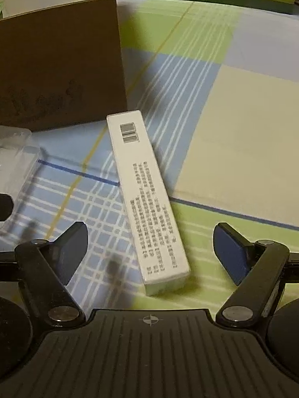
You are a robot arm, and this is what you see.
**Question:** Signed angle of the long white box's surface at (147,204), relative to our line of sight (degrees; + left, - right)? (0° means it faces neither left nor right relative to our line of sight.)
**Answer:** 3

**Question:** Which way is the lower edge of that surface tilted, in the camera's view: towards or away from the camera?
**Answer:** Towards the camera

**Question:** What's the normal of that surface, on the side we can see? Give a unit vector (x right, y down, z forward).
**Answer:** x=-0.05, y=-0.47, z=-0.88

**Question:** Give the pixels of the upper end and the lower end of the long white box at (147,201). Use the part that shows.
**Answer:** (124,111) and (171,290)

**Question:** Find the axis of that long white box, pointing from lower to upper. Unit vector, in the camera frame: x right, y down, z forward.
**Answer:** x=-0.23, y=-0.85, z=0.47

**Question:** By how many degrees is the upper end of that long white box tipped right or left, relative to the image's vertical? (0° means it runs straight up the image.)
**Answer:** Left by 15 deg

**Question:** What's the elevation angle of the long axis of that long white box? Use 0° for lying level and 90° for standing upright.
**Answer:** 0 deg

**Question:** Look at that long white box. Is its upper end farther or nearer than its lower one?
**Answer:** Farther

